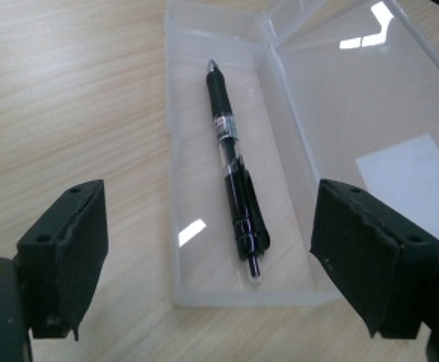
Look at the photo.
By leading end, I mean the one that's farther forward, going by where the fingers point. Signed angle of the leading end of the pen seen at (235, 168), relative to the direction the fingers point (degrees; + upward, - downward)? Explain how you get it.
Ends: upper (208, 61); lower (261, 276)
Axis, lower to upper (right, down, forward): x=-0.17, y=-0.83, z=0.53
Fingers: x=-0.12, y=-0.30, z=0.95
Result: 39

